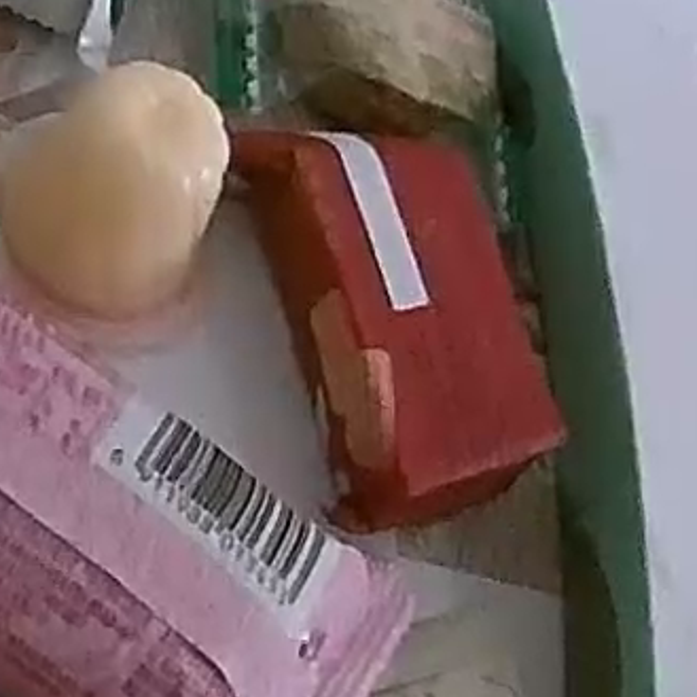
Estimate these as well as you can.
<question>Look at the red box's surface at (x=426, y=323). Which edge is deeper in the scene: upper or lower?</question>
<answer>Upper</answer>
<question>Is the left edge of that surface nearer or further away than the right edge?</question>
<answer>Nearer</answer>
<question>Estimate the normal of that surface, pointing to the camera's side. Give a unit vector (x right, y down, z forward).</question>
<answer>(0.47, -0.32, -0.82)</answer>
